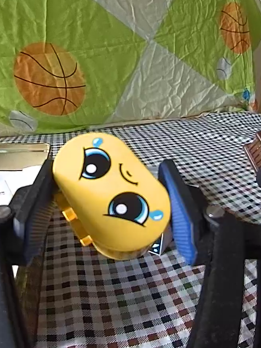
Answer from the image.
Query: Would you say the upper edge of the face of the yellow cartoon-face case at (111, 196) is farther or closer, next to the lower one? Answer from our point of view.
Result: farther
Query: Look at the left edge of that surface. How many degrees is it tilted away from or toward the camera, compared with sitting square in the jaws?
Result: away from the camera by 4 degrees
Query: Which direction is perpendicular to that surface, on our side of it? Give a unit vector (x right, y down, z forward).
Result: (0.02, -0.44, -0.90)
